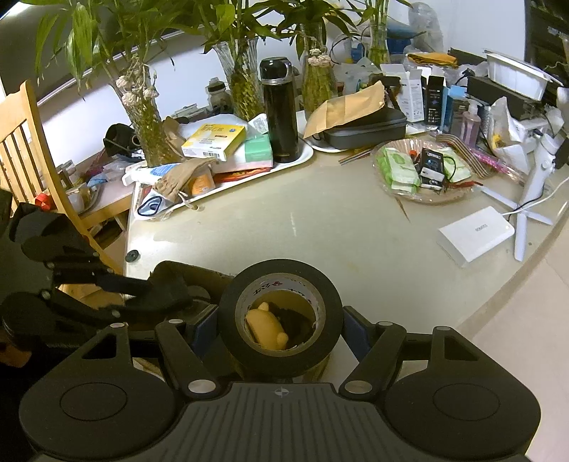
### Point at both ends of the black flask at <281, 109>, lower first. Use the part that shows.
<286, 162> and <274, 57>

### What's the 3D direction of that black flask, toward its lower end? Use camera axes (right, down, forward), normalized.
(0.09, 0.71, 0.70)

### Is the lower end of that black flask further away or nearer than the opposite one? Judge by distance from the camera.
Further away

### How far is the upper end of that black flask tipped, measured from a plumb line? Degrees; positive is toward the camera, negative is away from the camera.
-1

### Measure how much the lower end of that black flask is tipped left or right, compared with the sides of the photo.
Right by 7°

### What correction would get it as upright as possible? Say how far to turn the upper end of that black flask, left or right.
Turn it left by 2°

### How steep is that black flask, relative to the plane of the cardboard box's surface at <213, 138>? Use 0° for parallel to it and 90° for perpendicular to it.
81°

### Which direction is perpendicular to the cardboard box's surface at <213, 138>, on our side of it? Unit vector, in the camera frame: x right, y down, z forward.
(-0.06, -0.60, -0.80)

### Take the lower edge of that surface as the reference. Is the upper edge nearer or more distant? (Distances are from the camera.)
More distant

